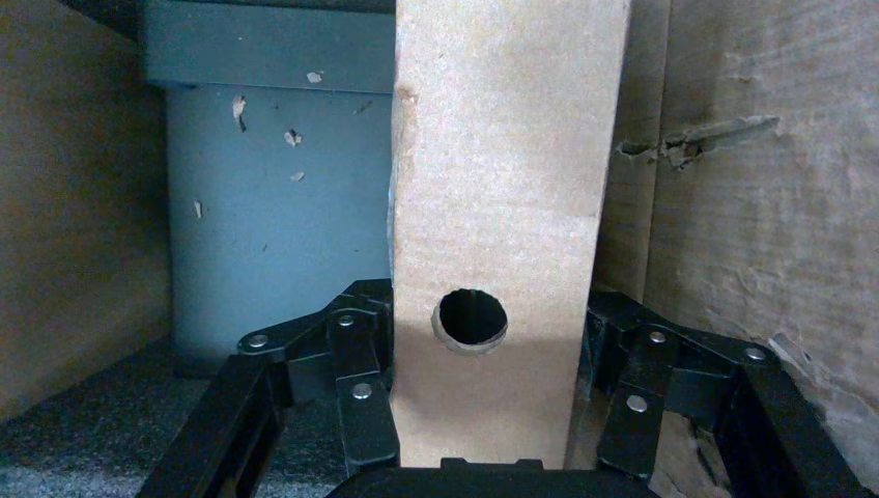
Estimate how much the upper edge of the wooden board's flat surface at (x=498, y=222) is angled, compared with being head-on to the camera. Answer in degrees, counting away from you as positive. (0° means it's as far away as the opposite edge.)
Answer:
-6
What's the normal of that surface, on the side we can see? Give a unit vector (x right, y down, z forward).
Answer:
[-0.04, 0.17, -0.98]
